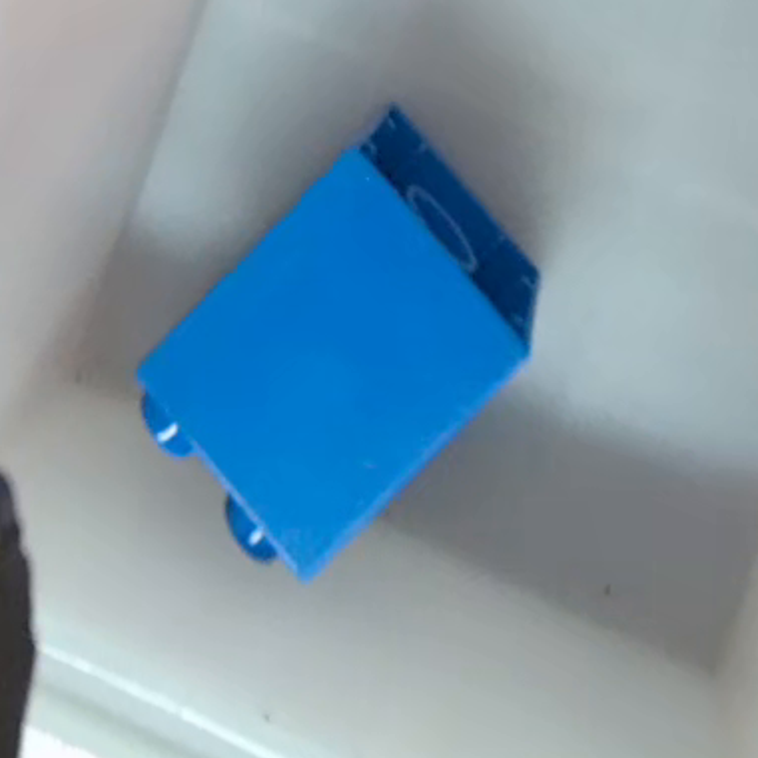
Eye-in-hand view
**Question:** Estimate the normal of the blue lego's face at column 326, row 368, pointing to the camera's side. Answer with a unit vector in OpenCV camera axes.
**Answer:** [-0.17, 0.31, -0.94]

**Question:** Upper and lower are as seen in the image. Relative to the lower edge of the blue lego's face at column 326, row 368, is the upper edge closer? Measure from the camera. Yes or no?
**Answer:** Yes

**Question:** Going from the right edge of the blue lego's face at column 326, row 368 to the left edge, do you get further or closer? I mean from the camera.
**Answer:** Further

